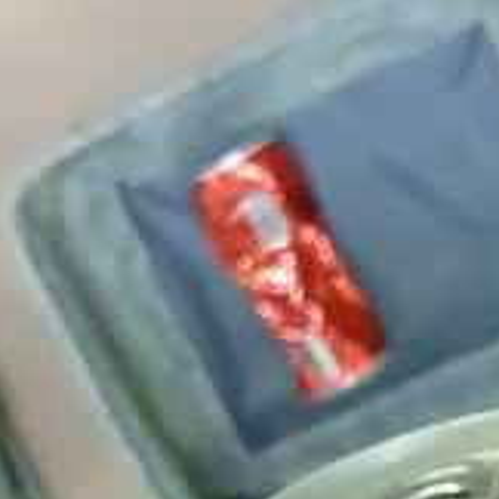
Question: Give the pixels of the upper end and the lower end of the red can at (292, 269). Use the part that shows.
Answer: (223, 157) and (360, 380)

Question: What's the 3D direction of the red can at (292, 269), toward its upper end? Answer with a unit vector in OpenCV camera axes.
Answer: x=-0.52, y=-0.85, z=-0.03

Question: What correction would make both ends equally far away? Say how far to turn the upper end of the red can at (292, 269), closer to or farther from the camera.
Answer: turn it farther from the camera by 4 deg

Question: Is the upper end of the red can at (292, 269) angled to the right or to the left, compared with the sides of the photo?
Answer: left

